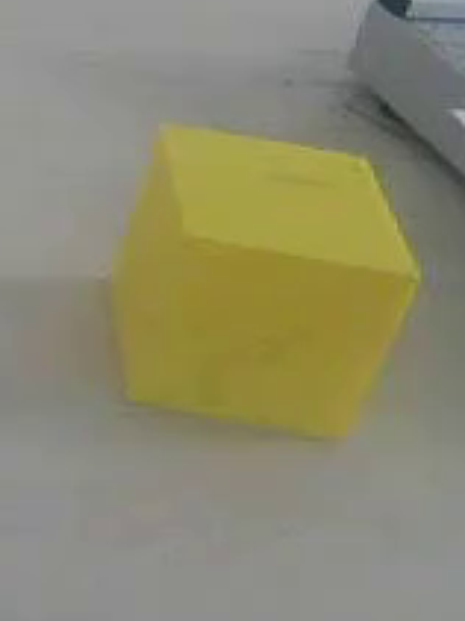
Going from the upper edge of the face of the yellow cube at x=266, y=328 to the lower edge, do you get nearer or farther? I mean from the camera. Farther
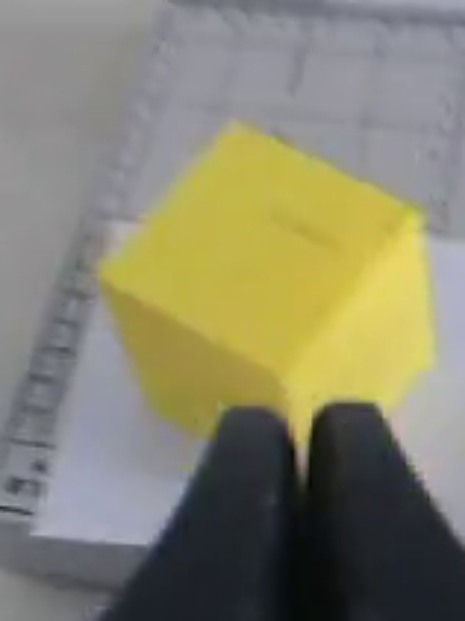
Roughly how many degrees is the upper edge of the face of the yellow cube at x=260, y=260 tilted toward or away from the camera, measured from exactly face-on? 35° away from the camera
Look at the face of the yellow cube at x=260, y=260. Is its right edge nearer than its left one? Yes
